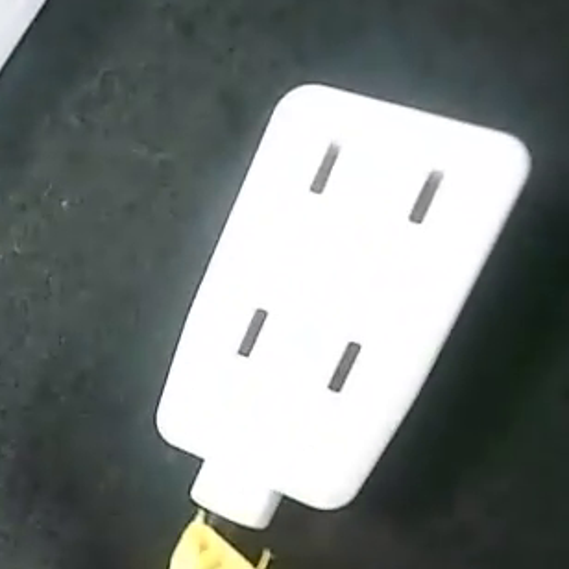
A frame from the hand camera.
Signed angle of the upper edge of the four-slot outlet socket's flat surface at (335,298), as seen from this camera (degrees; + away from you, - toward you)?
3

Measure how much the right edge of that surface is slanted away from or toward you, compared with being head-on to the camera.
0 degrees

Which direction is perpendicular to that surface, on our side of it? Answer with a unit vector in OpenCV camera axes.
x=-0.05, y=-0.07, z=-1.00

